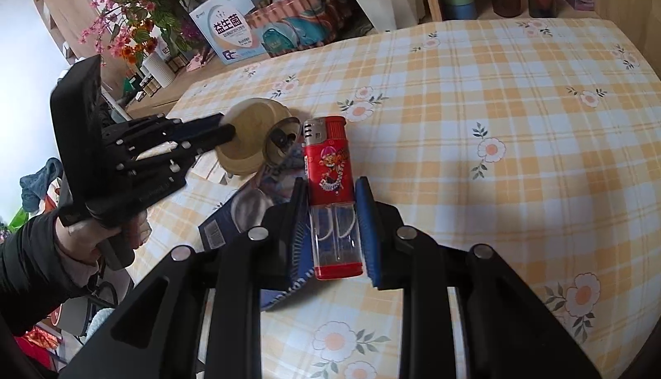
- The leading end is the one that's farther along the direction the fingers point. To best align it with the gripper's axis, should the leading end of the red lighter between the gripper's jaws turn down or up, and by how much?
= Turn it 52° down
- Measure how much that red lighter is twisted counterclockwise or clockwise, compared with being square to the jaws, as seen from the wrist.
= 7° counterclockwise
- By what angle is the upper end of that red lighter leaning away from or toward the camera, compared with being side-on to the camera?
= 7° away
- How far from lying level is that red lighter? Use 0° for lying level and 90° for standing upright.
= 24°
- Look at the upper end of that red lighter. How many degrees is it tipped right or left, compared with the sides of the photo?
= 6° left
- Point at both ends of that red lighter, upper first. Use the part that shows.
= (323, 117) and (338, 278)
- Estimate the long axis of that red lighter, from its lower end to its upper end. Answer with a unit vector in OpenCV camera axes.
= [-0.09, -0.99, 0.14]
